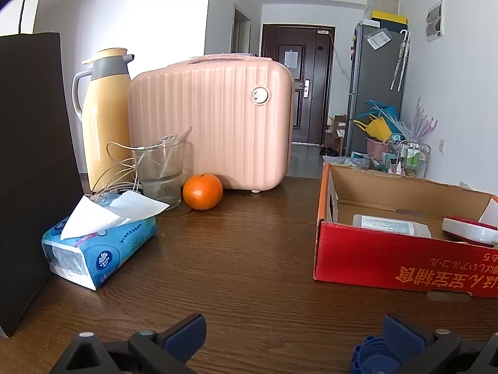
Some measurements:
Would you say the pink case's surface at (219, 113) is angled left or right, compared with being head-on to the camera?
left
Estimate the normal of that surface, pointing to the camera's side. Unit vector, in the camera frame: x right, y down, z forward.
(-0.18, 0.35, -0.92)
